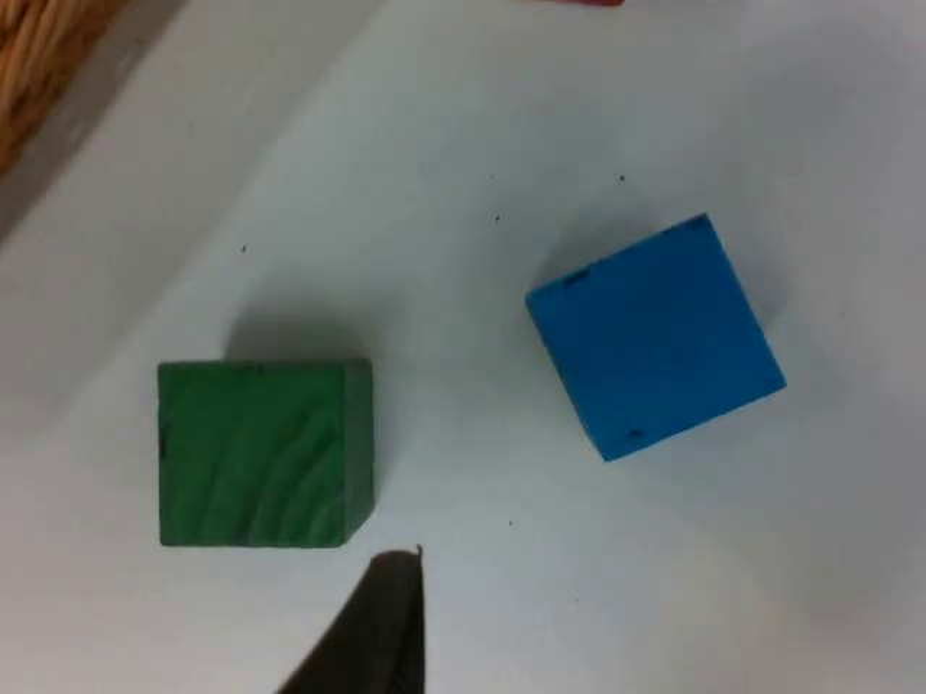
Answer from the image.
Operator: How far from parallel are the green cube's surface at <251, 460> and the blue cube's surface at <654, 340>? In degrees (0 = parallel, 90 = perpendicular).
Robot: 0°.
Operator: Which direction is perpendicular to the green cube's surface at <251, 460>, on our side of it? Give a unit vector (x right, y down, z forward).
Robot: (-0.04, -0.02, -1.00)
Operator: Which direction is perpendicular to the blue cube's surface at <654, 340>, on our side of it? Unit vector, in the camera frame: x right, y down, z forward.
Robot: (-0.04, -0.02, -1.00)
